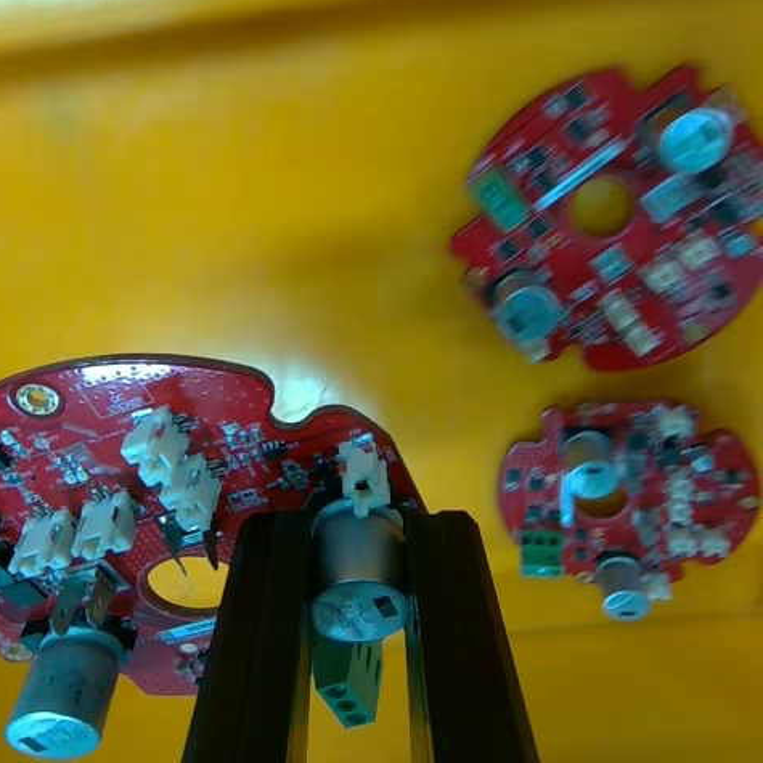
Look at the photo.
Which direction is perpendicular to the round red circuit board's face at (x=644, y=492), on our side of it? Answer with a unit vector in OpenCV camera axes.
(-0.17, 0.60, -0.78)
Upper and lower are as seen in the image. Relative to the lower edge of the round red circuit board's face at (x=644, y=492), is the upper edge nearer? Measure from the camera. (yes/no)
Yes.
